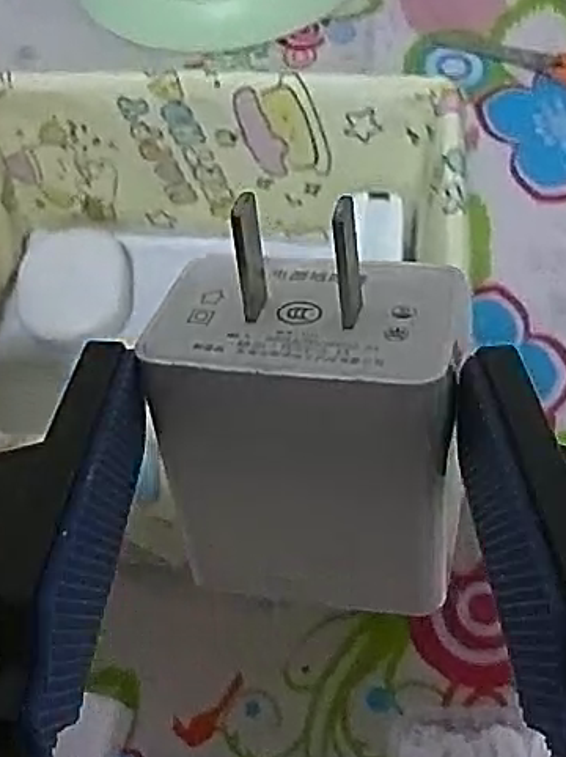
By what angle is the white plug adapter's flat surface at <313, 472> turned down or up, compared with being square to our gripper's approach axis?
down by 15°
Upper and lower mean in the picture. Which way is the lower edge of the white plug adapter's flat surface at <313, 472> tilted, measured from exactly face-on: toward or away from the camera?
away
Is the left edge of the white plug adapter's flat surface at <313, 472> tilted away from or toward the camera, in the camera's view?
away
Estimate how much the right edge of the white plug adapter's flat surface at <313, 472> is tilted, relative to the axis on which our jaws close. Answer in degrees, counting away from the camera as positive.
-9
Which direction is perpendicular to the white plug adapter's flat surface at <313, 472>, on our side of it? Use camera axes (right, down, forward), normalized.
[-0.18, 0.69, -0.70]
